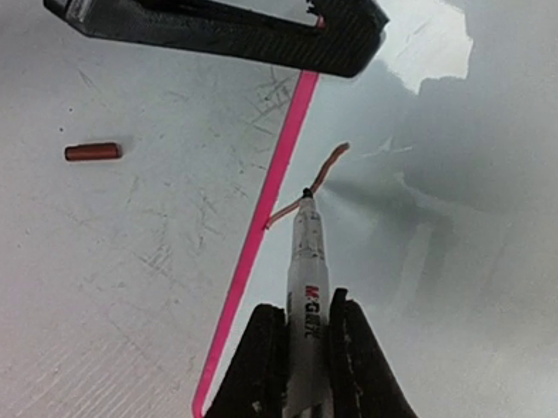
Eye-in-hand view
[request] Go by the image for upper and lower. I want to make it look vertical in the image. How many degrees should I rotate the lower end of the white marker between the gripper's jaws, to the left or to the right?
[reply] 0°.
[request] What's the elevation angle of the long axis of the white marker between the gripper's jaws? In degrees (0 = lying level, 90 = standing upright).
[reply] 33°.
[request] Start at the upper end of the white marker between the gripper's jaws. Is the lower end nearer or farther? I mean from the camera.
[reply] Nearer.
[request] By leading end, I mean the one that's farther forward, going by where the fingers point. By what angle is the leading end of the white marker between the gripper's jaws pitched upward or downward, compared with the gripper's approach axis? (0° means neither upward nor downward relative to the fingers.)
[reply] Downward by 7°.
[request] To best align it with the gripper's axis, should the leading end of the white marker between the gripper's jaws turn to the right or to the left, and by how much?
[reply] 0°.
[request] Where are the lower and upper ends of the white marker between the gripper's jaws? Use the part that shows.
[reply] [308, 417] and [308, 190]
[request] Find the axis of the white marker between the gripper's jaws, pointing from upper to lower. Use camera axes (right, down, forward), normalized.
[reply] x=-0.05, y=0.56, z=-0.82
